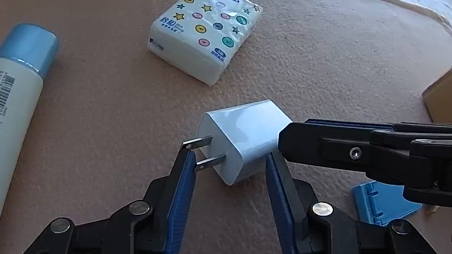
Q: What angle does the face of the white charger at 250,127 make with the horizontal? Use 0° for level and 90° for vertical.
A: 15 degrees.
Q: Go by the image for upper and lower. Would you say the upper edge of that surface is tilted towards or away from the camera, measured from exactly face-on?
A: Away from the camera.
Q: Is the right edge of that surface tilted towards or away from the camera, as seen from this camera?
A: Away from the camera.
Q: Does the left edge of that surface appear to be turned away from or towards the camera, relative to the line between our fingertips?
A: Towards the camera.
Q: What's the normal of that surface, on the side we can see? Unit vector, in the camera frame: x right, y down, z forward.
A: x=0.35, y=-0.61, z=-0.71
